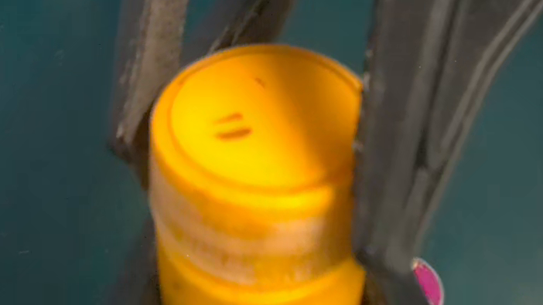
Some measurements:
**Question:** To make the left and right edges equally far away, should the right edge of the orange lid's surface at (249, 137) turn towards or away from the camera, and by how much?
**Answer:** turn it 3° towards the camera

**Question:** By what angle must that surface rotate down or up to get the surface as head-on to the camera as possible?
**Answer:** turn it 43° down

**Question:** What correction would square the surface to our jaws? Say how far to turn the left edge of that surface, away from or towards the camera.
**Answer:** turn it 3° away from the camera

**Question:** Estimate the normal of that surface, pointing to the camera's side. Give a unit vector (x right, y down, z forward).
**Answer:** x=0.06, y=-0.67, z=-0.74

